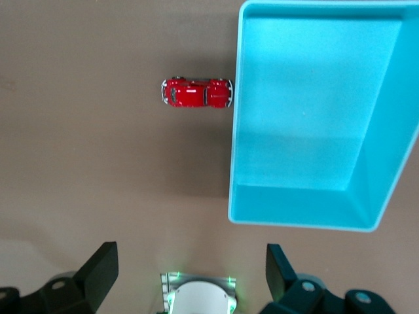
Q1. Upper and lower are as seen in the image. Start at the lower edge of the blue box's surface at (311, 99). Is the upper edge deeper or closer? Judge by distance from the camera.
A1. closer

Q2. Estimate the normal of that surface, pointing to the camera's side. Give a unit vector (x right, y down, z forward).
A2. x=-0.10, y=0.47, z=-0.88

